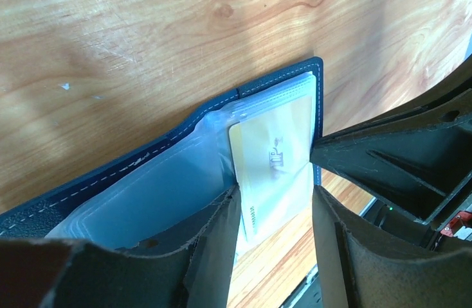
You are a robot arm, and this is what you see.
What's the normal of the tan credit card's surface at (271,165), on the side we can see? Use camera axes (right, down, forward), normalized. x=0.56, y=0.40, z=-0.73
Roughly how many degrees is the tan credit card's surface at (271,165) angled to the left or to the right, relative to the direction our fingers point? 43° to the right
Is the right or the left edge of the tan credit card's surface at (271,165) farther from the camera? The right edge
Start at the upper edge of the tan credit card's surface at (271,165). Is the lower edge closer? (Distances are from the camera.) No
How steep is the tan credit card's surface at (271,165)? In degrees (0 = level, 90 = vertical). 4°
